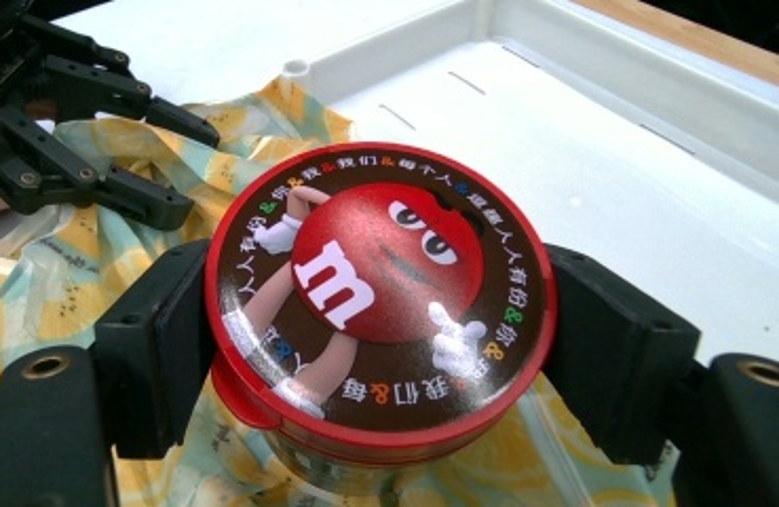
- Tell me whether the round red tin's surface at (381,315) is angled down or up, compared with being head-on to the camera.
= up
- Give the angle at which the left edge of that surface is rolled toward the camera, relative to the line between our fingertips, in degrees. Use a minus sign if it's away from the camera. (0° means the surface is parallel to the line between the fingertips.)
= 0
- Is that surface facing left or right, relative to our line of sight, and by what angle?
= right by 7 deg
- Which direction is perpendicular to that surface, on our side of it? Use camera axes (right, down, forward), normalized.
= [0.12, -0.52, -0.85]
